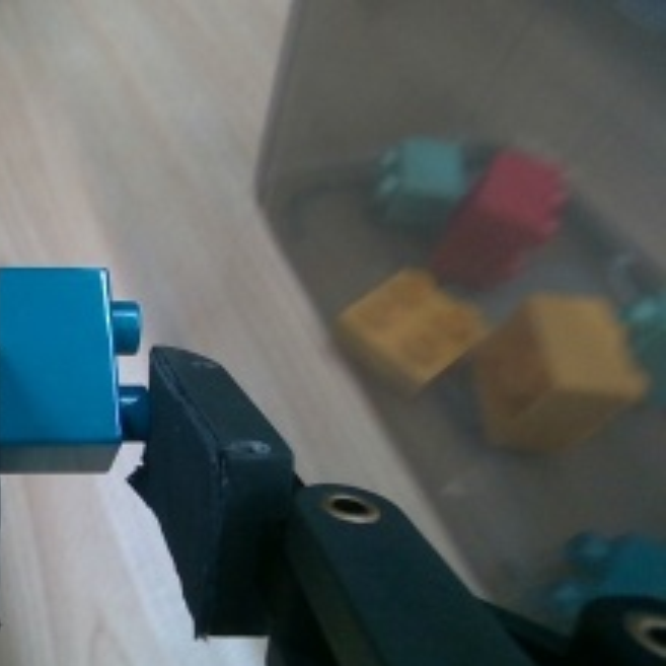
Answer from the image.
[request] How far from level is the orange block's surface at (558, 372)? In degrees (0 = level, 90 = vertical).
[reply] 85 degrees.
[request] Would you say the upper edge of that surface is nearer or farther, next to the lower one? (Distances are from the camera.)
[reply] Nearer.
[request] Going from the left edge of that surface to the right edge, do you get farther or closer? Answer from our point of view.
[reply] Closer.
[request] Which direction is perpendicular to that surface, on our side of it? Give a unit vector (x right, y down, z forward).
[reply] (-0.85, 0.25, -0.46)
